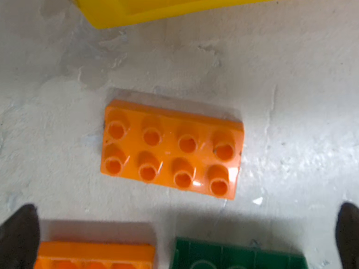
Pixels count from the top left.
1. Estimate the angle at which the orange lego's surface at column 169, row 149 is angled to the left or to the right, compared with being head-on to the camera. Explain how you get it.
Normal (right, down, forward): (-0.16, 0.36, -0.92)
Result: 12° left
